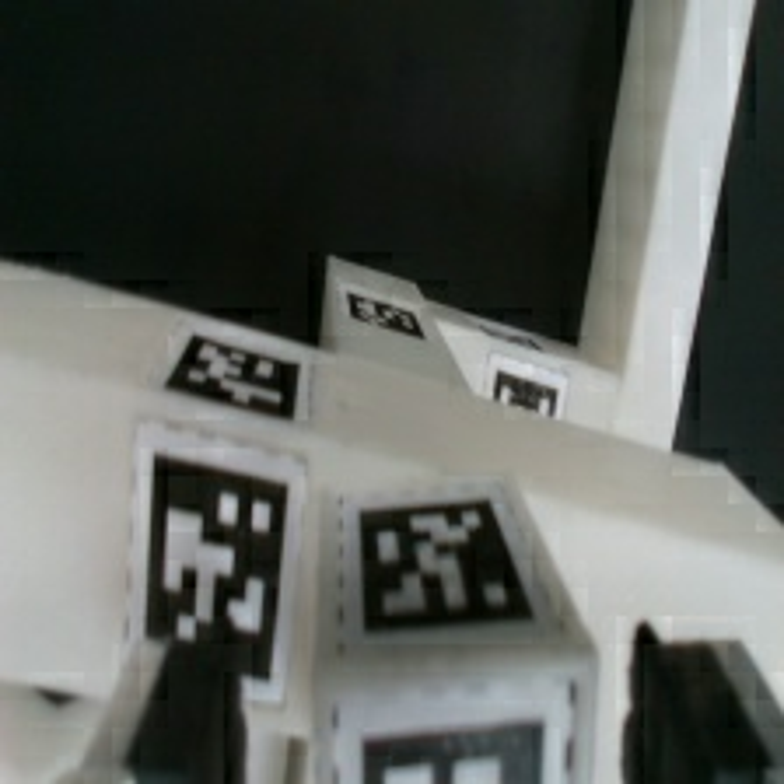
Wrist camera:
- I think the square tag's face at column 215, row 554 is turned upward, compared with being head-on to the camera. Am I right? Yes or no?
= no
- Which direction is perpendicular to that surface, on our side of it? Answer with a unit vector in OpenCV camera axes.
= [0.10, 0.28, -0.96]
